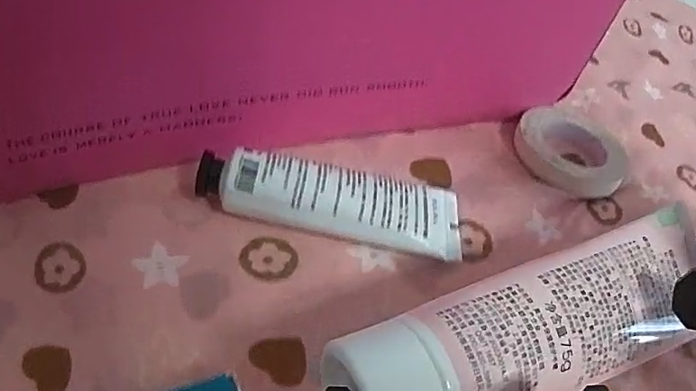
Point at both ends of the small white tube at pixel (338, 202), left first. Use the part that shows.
(197, 169) and (481, 235)

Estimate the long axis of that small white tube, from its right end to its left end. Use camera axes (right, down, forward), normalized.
x=-0.95, y=-0.23, z=-0.20

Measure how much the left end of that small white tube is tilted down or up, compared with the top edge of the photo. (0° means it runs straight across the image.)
Up by 13 deg.

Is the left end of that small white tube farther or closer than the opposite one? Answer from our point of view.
Closer.

